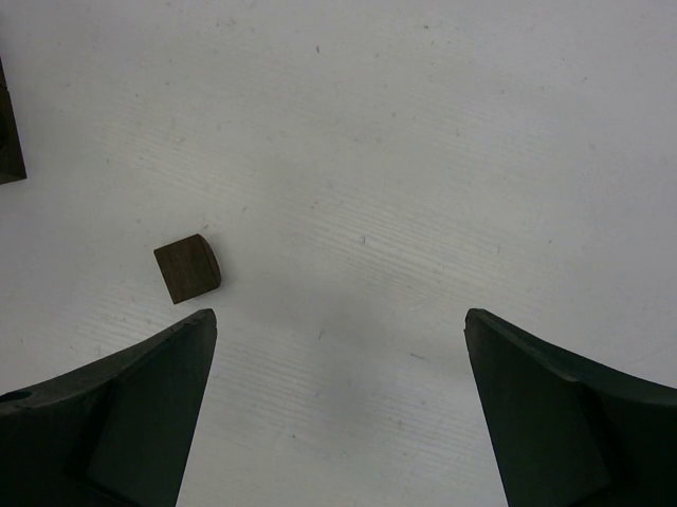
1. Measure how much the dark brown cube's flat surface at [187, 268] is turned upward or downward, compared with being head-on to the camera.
Up by 1°
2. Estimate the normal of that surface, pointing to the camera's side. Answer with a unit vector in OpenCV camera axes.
(0.00, -0.05, -1.00)
